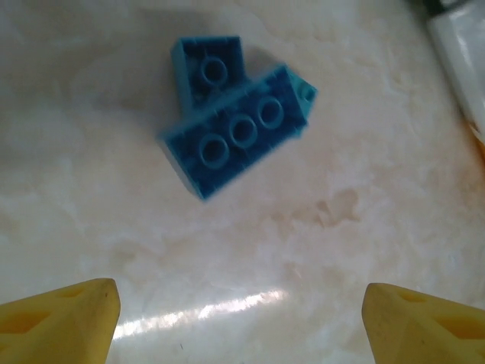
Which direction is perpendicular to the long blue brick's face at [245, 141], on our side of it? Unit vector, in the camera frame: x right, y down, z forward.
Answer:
(0.48, 0.20, -0.86)
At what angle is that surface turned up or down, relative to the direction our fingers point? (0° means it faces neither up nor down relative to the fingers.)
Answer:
12° up.
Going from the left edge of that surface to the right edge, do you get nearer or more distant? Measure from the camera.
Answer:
More distant.
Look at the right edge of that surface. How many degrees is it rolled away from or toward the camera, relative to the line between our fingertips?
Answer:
28° away.
